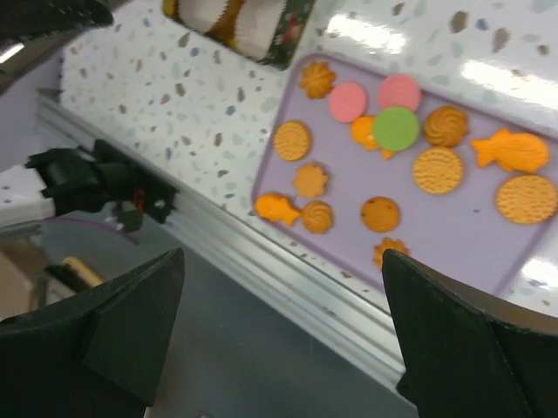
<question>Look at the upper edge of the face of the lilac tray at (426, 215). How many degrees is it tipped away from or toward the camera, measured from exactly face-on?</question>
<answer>toward by 12°</answer>
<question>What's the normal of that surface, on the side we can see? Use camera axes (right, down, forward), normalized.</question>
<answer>x=-0.50, y=0.19, z=-0.85</answer>
